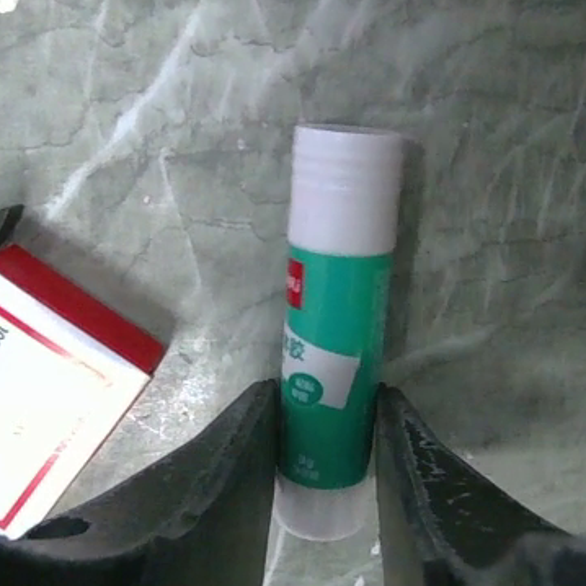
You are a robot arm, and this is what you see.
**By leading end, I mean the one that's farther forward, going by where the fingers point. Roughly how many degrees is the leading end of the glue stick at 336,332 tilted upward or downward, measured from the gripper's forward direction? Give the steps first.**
Ends: upper 354,127; lower 317,540
Axis, lower to upper (right, down, forward): x=0.07, y=-0.95, z=-0.29
Fingers: x=0.07, y=-0.76, z=0.65
Result: Up by 57°.

